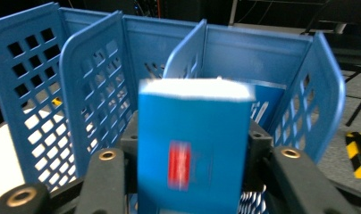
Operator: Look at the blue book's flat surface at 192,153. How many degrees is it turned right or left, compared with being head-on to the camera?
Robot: left by 2 degrees
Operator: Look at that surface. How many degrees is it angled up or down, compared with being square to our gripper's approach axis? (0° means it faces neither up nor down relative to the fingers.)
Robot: up by 11 degrees
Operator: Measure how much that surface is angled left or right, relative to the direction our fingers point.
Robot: left by 8 degrees
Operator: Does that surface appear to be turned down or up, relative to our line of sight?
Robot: down
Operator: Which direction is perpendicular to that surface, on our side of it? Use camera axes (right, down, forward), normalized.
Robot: [-0.09, 0.12, -0.99]
